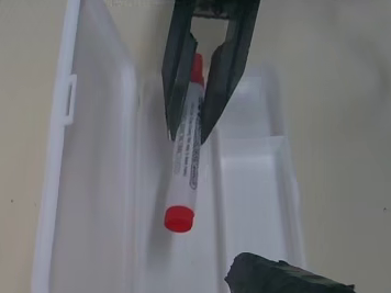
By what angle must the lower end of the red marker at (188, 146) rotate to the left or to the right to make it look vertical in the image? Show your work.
Ends: lower (177, 232); upper (200, 54)
Result: Turn it right by 7°.
